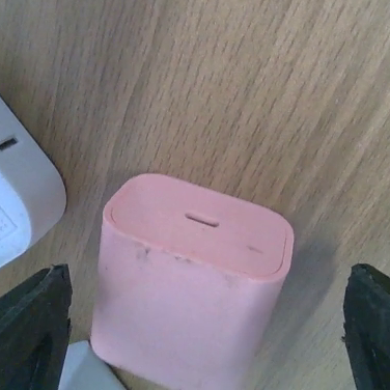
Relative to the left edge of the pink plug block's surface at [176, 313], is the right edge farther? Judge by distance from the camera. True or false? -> False
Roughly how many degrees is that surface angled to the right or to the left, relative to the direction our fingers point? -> To the left by 16°
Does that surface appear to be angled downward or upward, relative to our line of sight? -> Downward
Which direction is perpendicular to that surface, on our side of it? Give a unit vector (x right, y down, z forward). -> x=-0.29, y=0.44, z=-0.85
